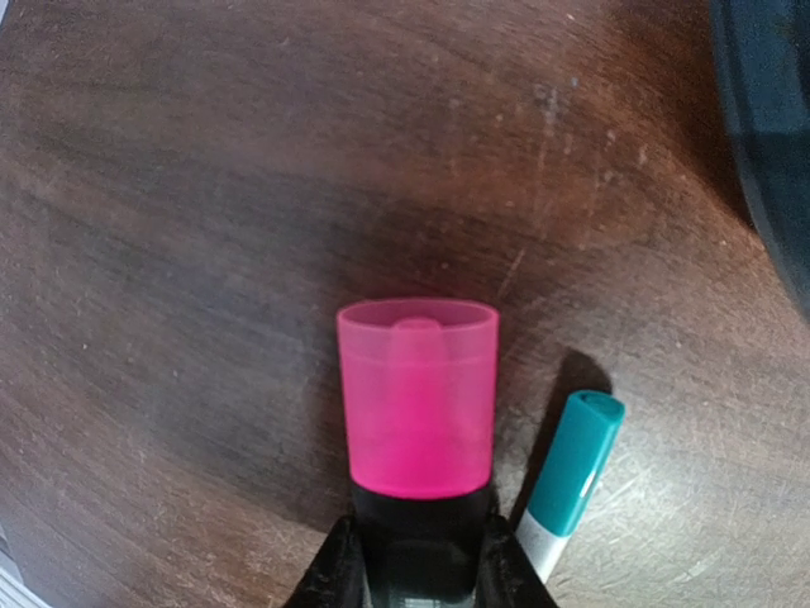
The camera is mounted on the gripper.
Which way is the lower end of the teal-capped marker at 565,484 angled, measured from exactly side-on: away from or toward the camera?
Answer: Away.
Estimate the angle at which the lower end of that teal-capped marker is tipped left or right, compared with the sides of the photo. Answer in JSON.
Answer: {"direction": "left", "degrees": 23}
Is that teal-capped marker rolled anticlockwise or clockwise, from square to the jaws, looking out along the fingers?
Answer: Clockwise.
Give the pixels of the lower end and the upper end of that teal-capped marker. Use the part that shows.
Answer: 523,574 and 601,391
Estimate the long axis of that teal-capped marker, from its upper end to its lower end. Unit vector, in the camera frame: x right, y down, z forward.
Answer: x=-0.18, y=0.96, z=0.23
